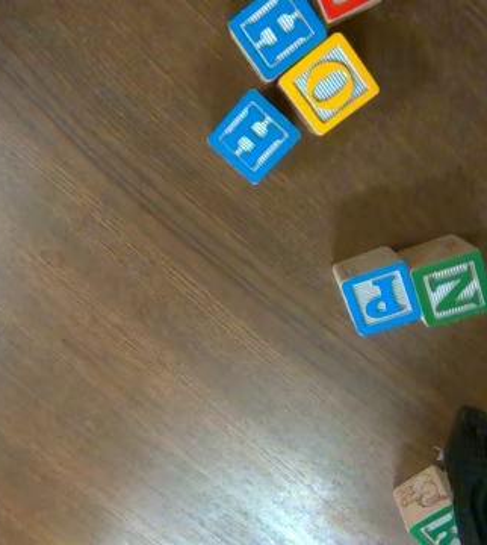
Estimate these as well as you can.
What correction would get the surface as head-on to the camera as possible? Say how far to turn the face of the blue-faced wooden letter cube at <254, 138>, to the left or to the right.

turn it left by 2°

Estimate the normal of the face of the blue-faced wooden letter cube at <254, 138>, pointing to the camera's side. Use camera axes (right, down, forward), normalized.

(0.01, 0.35, -0.94)

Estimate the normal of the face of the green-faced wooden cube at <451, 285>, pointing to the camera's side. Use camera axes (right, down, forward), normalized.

(-0.07, 0.29, -0.96)

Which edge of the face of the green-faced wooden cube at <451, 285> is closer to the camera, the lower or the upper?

upper

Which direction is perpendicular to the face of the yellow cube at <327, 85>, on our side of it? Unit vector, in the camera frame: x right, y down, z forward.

(-0.02, 0.38, -0.92)

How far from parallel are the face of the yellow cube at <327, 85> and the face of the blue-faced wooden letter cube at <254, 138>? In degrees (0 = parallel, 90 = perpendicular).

3°

